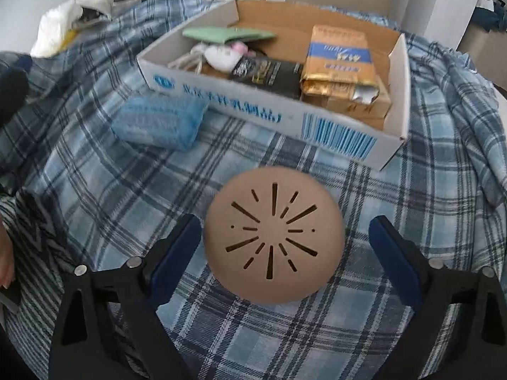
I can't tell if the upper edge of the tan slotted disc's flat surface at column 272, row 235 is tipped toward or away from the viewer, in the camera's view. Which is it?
away from the viewer
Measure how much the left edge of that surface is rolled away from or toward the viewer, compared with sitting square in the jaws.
away from the viewer by 1 degree
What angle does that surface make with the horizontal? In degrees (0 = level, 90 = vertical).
2 degrees
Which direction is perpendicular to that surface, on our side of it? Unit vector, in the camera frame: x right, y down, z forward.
[-0.13, -0.39, -0.91]
